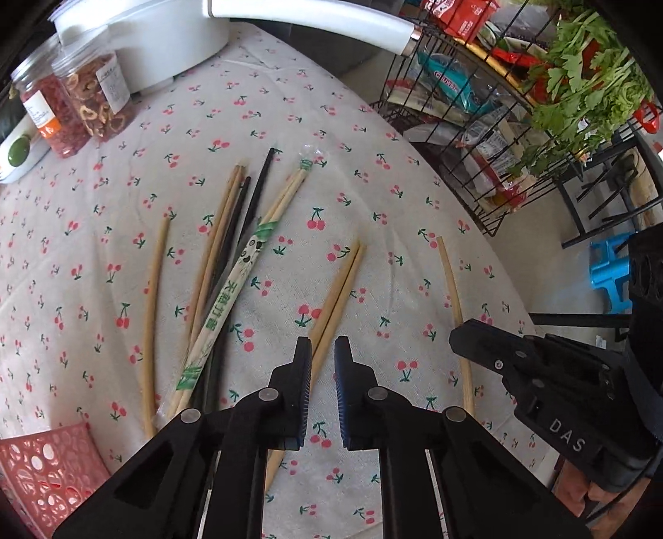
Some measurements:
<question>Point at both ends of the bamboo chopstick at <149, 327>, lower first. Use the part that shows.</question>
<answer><152, 438> and <167, 217></answer>
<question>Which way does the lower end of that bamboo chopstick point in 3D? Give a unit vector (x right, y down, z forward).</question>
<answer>x=0.03, y=0.95, z=-0.32</answer>
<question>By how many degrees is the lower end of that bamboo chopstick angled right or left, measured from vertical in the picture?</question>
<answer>left by 4 degrees</answer>
